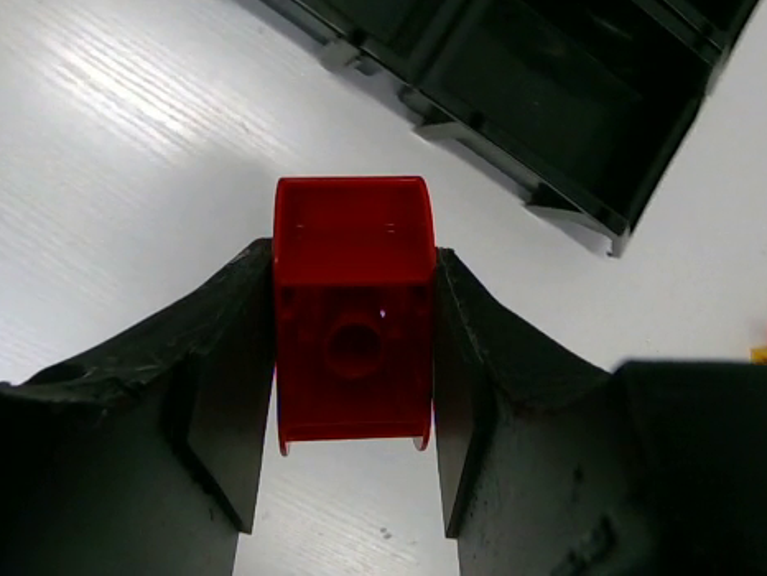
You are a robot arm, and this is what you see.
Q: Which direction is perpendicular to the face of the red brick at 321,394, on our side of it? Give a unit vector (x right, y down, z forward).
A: [0.08, 0.28, -0.96]
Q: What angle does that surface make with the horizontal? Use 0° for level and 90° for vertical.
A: 12 degrees.
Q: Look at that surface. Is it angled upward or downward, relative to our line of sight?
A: Downward.
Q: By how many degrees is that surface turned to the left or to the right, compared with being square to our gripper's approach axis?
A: 7 degrees to the right.
